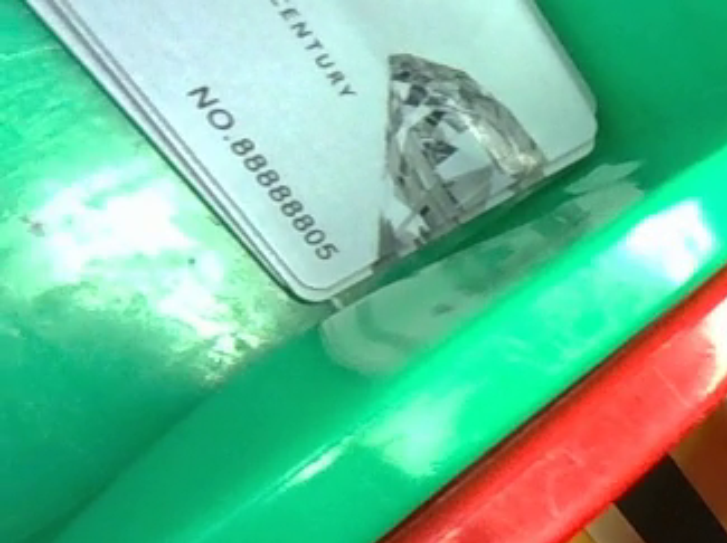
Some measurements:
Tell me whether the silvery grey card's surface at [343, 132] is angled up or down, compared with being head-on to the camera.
up
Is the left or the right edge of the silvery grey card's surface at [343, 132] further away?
the right edge
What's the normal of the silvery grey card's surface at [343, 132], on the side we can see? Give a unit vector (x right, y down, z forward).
x=0.18, y=-0.09, z=-0.98
